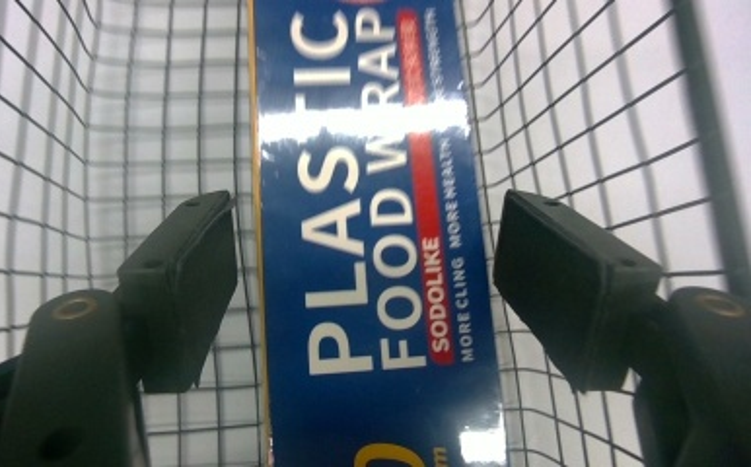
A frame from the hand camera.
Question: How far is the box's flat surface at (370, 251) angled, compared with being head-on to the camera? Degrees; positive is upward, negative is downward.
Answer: 7

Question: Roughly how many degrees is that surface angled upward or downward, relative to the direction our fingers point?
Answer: upward by 27°

